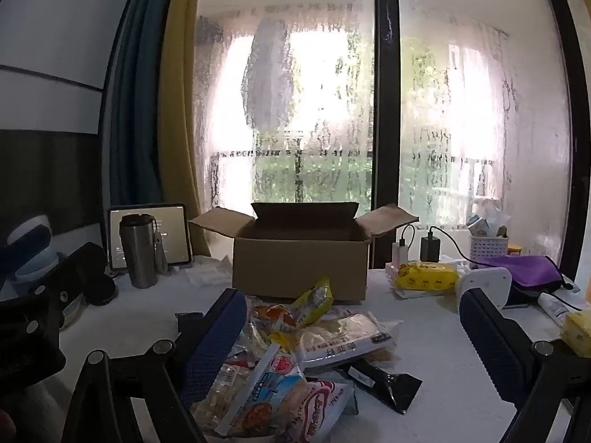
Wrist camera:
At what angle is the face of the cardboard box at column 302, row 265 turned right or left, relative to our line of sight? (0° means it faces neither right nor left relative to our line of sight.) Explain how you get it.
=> Normal (right, down, forward): [-0.06, -0.11, -0.99]
Result: 2° left.
